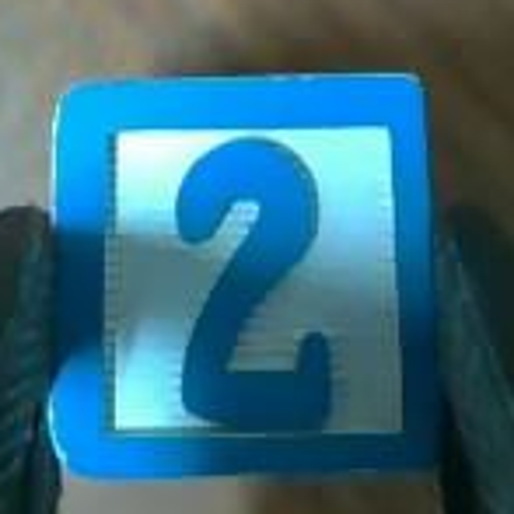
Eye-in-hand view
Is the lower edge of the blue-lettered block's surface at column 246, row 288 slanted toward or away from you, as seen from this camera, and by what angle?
5 degrees away
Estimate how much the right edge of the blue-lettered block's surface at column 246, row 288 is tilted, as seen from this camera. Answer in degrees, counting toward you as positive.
-2
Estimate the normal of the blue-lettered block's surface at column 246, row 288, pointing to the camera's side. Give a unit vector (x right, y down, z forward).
[0.04, 0.07, -1.00]
